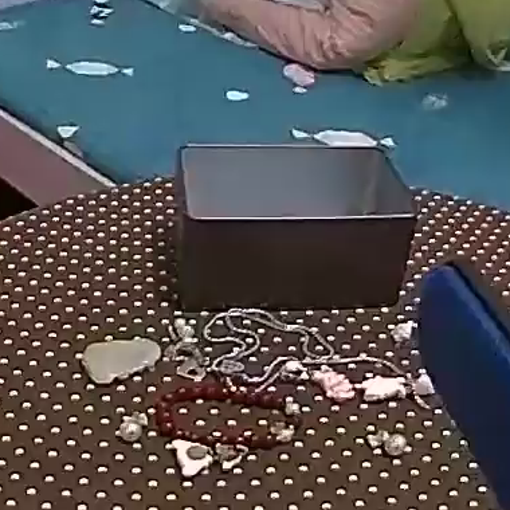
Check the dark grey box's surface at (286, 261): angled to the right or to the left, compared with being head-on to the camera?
Right.
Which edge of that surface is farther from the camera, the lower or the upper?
Lower.
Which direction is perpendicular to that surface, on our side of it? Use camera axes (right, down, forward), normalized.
[0.13, 0.57, -0.81]
